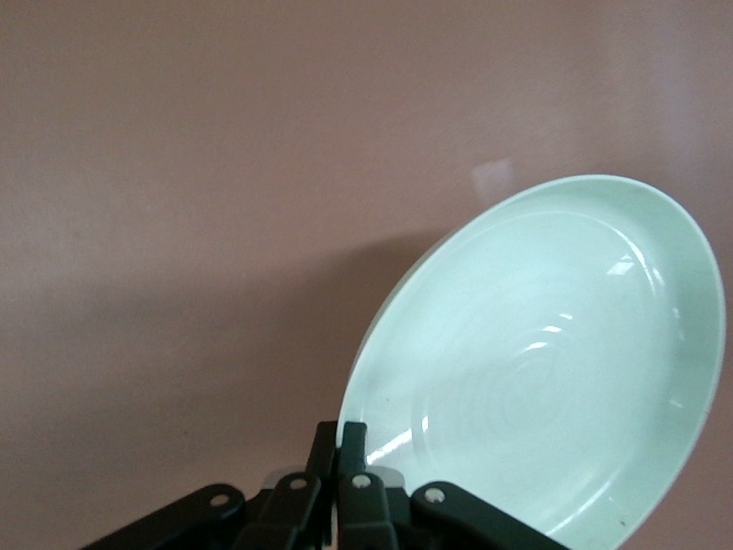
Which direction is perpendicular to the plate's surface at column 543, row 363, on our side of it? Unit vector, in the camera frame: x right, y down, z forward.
(0.26, 0.29, -0.92)
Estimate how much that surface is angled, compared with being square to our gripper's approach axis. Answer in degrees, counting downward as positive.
13
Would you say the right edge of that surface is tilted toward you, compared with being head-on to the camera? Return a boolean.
False
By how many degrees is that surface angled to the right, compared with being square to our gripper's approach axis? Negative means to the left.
16
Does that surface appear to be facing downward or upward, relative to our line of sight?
Down
